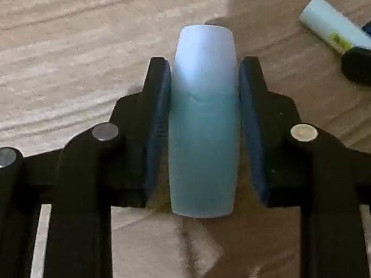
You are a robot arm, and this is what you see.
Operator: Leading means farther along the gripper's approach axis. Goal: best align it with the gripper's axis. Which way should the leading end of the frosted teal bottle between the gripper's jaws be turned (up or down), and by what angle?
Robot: turn it 46° down
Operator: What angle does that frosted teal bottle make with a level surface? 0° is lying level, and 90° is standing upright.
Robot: 10°
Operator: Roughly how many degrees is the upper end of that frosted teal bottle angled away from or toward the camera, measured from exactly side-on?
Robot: 6° away
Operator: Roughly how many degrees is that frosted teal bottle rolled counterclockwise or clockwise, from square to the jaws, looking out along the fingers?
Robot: 0°
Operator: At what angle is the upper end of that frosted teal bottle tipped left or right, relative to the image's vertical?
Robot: 0°
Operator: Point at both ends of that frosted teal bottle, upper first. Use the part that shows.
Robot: (x=205, y=25) and (x=205, y=217)
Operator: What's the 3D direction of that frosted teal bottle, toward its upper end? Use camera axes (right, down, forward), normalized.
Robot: (0.02, -1.00, 0.05)
